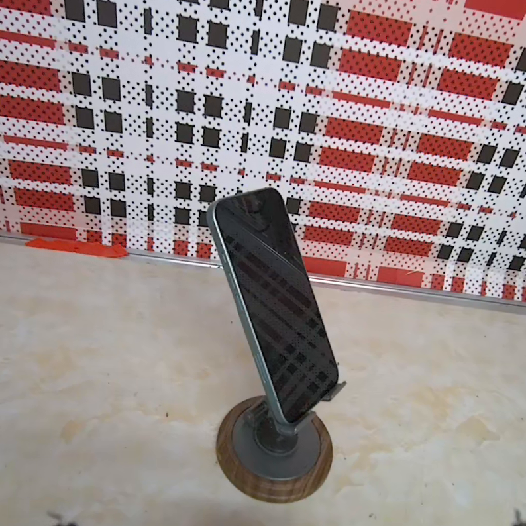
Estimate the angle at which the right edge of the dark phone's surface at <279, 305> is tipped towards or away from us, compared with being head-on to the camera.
47 deg away from us
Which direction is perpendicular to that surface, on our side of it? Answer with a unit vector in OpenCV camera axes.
(0.70, -0.21, -0.68)
